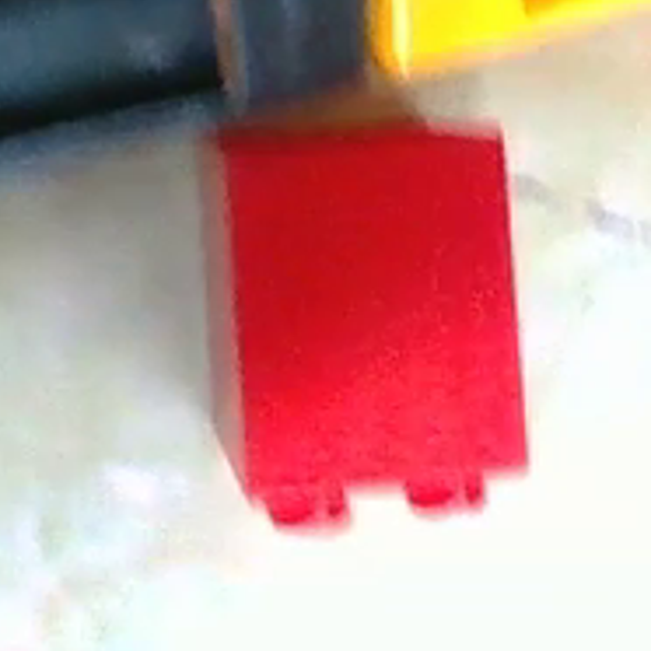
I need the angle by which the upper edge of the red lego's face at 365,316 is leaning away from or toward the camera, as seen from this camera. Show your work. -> Normal (right, down, forward): [0.17, 0.12, -0.98]
Result: 7° toward
